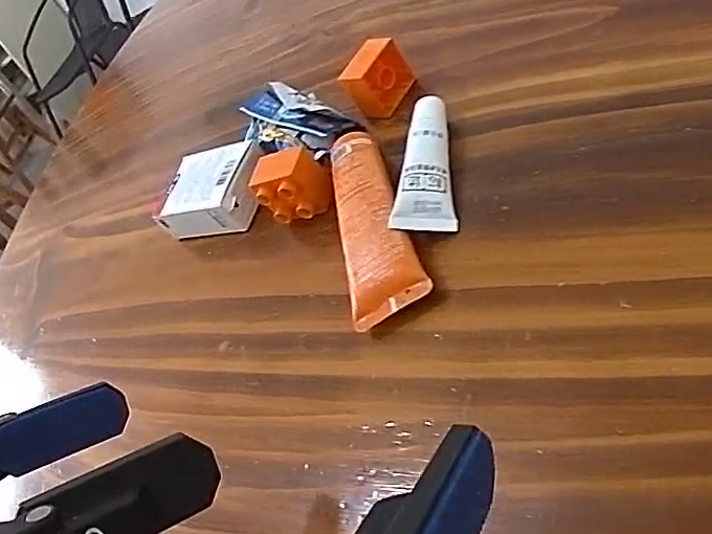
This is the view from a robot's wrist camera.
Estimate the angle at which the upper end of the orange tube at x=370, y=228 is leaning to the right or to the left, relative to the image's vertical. 14° to the left
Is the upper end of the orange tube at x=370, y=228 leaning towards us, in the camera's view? No
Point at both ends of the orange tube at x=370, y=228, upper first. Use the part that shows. x=348, y=133 and x=396, y=323
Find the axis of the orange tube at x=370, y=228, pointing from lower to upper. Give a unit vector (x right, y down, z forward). [-0.20, -0.79, 0.58]
